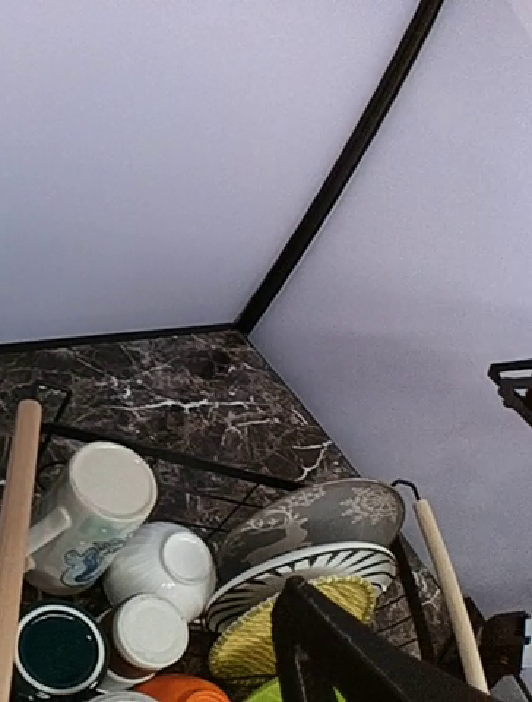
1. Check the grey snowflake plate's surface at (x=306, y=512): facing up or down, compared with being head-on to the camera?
Down
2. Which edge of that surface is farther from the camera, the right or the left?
The right edge
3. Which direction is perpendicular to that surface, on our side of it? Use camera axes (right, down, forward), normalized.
(0.24, 0.46, -0.85)
